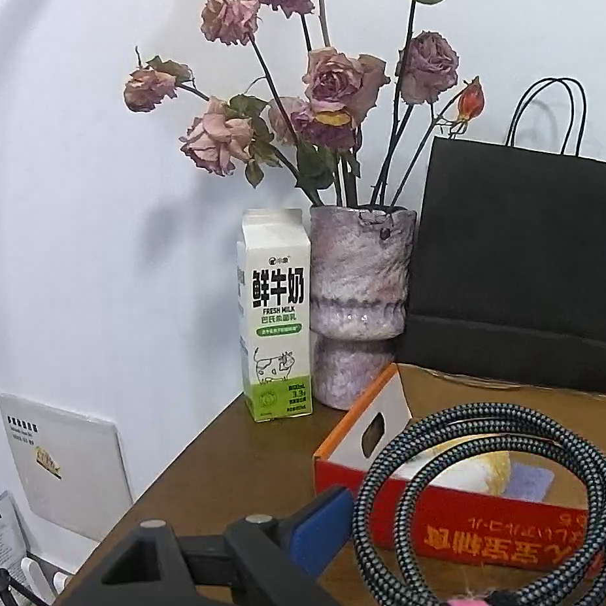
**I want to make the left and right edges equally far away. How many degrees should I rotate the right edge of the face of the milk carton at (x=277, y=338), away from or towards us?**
turn it towards us by 14°

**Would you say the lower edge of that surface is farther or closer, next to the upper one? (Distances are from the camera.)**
farther

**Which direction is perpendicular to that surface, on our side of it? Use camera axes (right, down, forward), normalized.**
(0.27, 0.21, -0.94)

